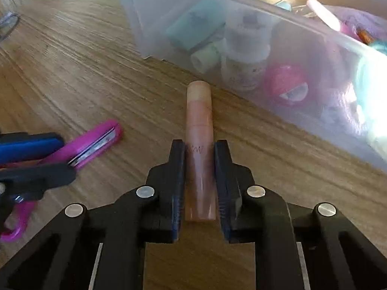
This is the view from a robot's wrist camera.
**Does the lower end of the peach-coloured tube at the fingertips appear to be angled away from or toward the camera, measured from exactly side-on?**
Toward.

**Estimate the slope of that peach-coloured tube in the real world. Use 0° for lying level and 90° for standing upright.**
2 degrees.

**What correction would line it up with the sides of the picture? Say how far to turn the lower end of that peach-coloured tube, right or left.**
Turn it 1 degree left.

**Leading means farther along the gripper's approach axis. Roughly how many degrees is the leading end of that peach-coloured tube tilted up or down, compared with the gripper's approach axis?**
40 degrees up.

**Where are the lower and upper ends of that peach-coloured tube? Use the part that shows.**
x=200, y=222 and x=197, y=80

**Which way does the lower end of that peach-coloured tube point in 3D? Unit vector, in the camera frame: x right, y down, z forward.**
[0.01, 0.93, -0.38]

